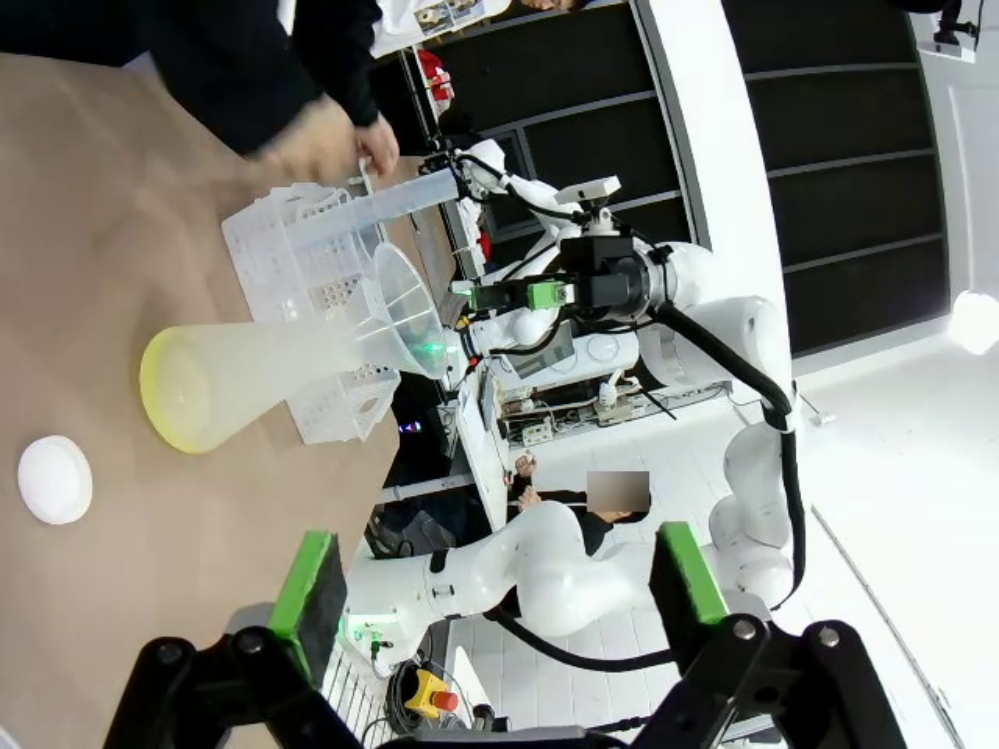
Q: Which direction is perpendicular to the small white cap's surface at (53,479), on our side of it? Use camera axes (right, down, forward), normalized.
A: (0.96, -0.24, -0.12)
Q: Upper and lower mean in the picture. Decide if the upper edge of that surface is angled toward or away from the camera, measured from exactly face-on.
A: away from the camera
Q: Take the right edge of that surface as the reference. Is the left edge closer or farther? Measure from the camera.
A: closer
